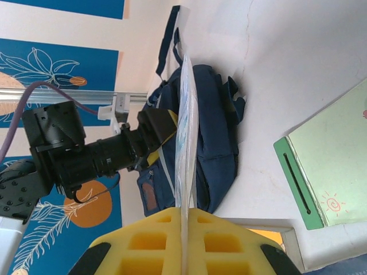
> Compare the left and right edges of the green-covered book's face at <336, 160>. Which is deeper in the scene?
The left edge
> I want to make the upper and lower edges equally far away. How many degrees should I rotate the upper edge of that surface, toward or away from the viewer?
Turn it 4 degrees away from the viewer
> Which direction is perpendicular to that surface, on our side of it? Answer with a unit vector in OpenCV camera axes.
[-0.91, 0.00, -0.42]
